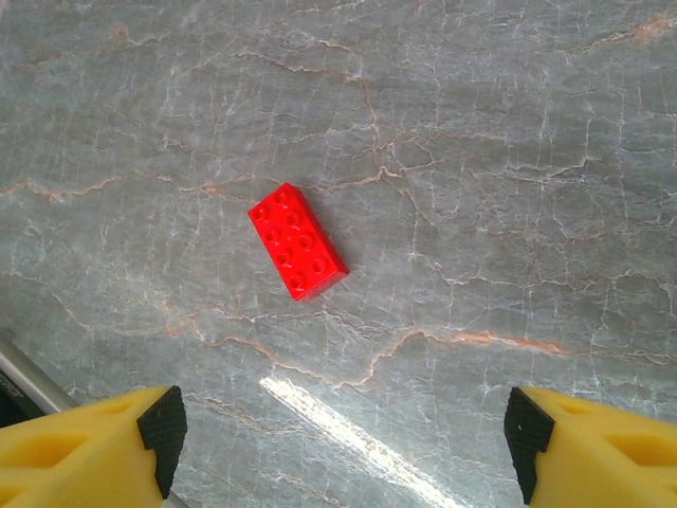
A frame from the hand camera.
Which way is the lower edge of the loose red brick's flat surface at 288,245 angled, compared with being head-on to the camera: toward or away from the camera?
Toward
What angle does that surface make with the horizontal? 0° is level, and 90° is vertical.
2 degrees
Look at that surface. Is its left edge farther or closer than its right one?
Farther
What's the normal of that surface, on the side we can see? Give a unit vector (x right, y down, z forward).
(-0.33, -0.16, -0.93)
